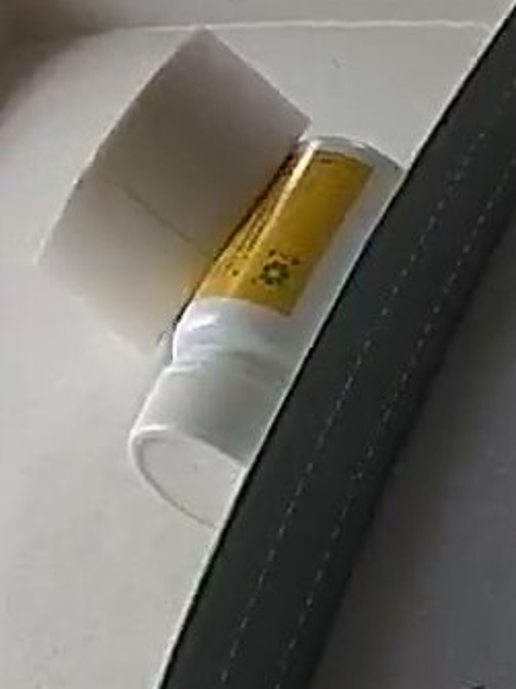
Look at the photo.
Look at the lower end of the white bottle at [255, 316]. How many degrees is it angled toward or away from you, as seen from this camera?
Toward me by 27°
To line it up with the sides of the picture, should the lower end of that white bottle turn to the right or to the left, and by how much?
Turn it to the right by 27°
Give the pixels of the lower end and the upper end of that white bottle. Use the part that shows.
[168, 503] and [356, 136]
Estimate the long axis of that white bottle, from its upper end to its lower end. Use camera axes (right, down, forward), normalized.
(-0.43, 0.80, -0.43)
